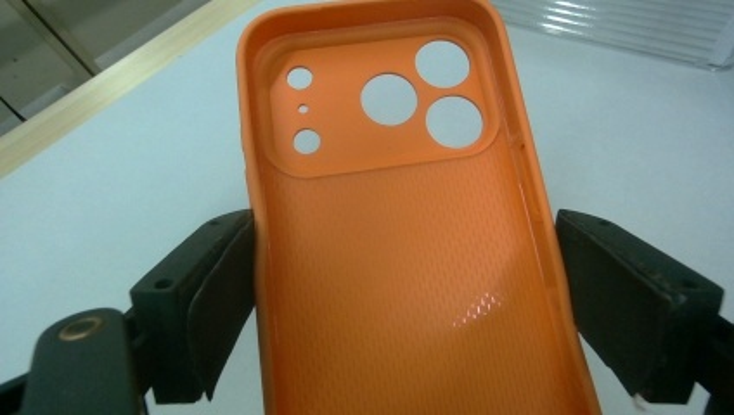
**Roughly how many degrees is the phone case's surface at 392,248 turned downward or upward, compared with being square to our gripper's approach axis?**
30° up

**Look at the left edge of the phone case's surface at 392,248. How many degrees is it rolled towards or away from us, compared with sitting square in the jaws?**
1° towards

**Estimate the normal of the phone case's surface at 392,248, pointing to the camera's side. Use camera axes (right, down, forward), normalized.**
x=0.01, y=-0.20, z=-0.98

